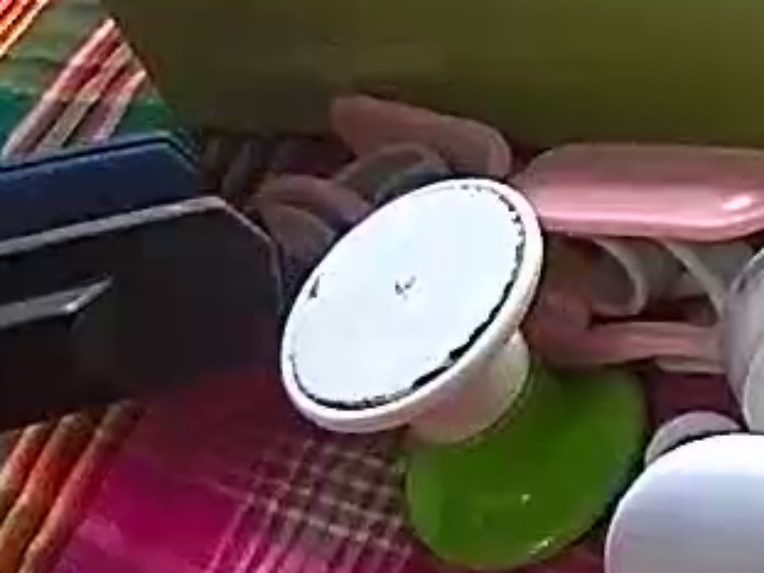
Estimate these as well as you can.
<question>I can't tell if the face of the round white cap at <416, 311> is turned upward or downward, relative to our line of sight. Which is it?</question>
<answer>Upward</answer>
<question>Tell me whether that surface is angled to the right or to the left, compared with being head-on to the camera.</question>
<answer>To the left</answer>
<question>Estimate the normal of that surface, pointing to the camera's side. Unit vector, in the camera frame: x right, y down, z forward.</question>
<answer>[-0.54, -0.60, -0.59]</answer>
